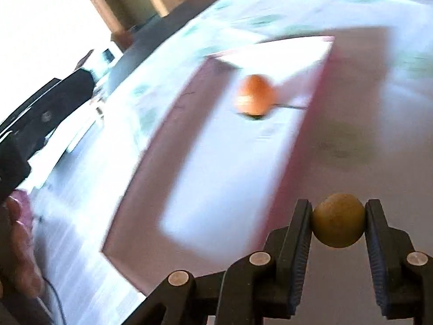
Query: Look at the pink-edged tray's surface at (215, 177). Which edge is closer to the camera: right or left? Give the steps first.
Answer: Normal (right, down, forward): [-0.55, -0.51, -0.66]
Result: right
